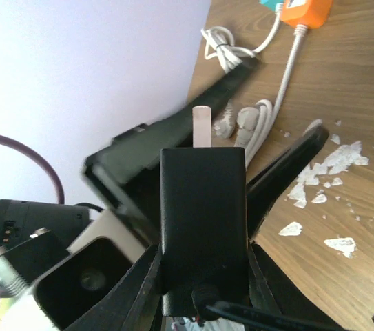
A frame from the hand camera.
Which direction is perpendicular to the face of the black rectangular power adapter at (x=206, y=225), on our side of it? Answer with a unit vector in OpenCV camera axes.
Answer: x=-0.07, y=-0.10, z=-0.99
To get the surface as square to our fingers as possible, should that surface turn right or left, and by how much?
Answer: 0 deg
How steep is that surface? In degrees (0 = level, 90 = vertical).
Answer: 62 deg
